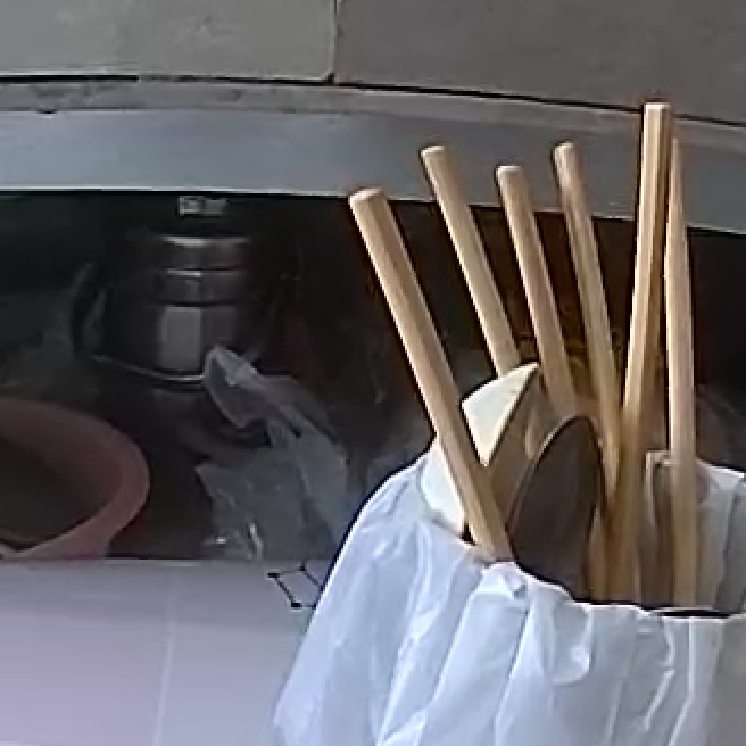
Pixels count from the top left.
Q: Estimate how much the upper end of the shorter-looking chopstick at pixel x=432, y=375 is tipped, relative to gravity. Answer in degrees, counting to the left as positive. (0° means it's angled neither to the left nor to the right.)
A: 25
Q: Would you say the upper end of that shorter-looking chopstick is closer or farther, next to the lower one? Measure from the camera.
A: Closer
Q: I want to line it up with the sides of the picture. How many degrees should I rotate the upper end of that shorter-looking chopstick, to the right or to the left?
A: Turn it 20° right
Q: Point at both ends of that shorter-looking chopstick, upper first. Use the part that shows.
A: x=362, y=190 and x=496, y=564
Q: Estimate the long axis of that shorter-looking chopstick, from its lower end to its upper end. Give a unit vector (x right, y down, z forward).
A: x=-0.33, y=-0.90, z=-0.30
